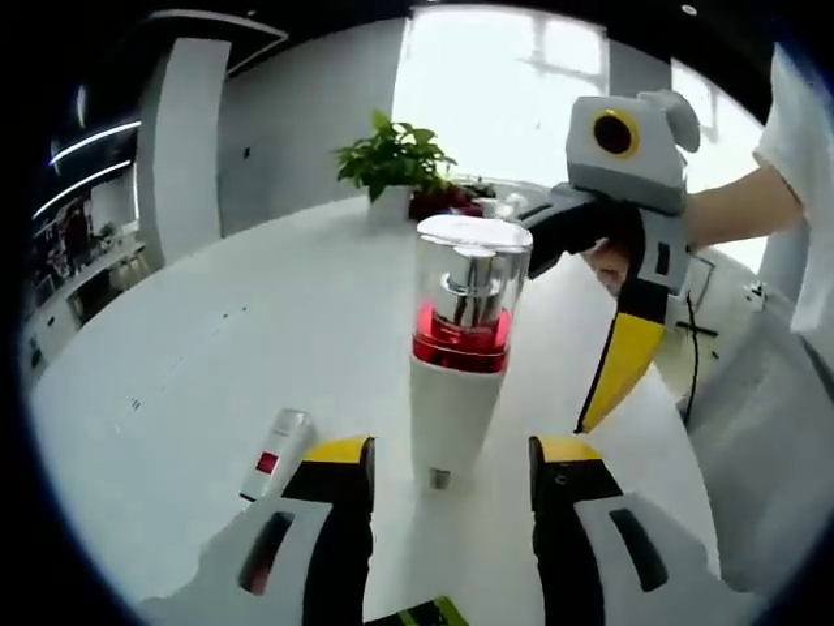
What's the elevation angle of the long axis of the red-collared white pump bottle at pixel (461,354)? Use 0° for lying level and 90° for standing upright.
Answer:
85 degrees
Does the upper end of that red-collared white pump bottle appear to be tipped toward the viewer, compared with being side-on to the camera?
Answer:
yes
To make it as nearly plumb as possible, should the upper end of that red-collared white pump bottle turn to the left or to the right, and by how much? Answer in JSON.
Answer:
{"turn": "right", "degrees": 1}
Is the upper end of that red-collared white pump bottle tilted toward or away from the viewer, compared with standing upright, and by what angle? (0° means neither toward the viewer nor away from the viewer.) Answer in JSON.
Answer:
{"direction": "away", "degrees": 5}
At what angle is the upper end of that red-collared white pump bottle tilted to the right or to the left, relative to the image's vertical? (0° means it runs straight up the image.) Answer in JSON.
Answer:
{"direction": "right", "degrees": 8}
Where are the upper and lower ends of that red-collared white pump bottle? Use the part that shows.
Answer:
(477,217) and (440,489)
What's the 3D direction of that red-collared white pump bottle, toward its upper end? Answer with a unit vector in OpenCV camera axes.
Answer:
(0.04, -0.91, -0.42)
